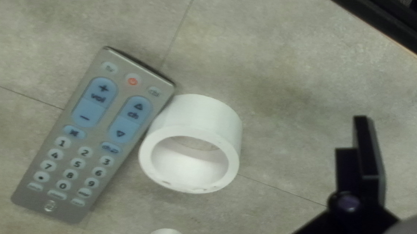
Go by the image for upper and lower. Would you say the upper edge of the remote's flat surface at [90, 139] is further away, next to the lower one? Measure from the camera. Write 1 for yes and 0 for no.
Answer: 0
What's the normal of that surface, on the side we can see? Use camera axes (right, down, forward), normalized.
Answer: x=-0.13, y=0.52, z=-0.84
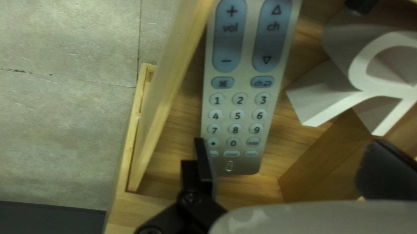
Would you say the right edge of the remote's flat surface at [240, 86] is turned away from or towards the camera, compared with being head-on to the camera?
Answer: away
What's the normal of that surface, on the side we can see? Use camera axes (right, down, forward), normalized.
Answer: x=0.08, y=0.58, z=-0.81
